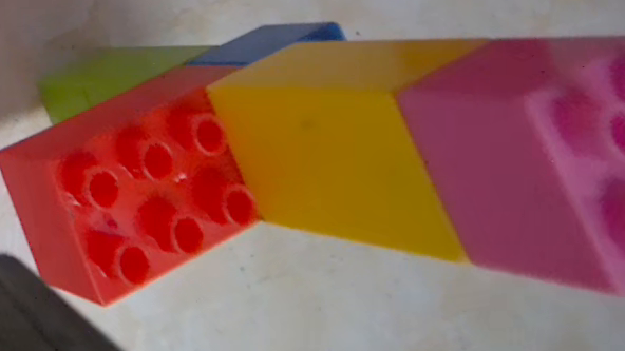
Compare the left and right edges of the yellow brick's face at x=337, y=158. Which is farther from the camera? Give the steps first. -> Normal (right, down, forward): x=-0.55, y=0.36, z=-0.75
Result: left
